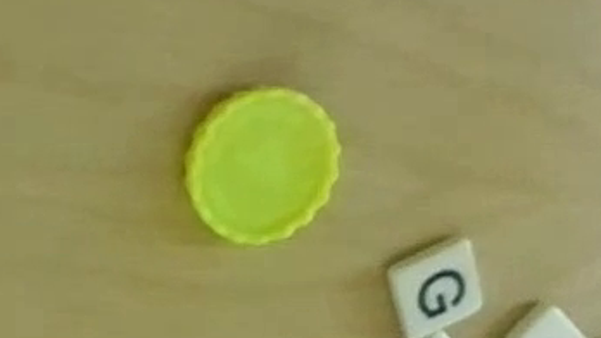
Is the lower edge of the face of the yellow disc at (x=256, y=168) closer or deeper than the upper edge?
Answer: deeper
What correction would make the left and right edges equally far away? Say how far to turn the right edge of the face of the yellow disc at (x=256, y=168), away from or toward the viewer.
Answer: turn it 26 deg toward the viewer
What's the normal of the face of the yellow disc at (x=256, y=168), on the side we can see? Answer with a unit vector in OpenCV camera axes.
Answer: [0.46, 0.27, -0.85]
